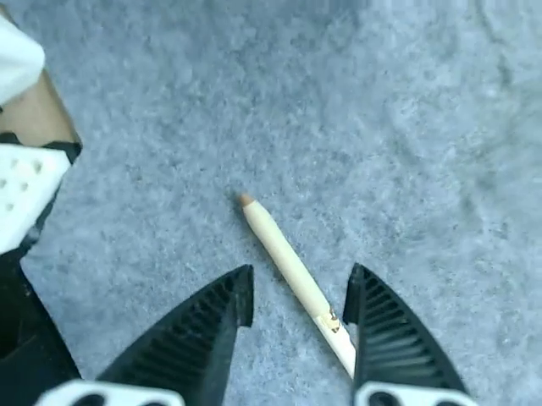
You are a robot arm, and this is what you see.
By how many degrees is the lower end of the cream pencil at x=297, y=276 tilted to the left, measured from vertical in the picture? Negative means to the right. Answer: -33
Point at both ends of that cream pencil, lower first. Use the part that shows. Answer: x=361, y=372 and x=240, y=190
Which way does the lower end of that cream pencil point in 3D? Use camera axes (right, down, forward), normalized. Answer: [0.55, 0.84, 0.06]
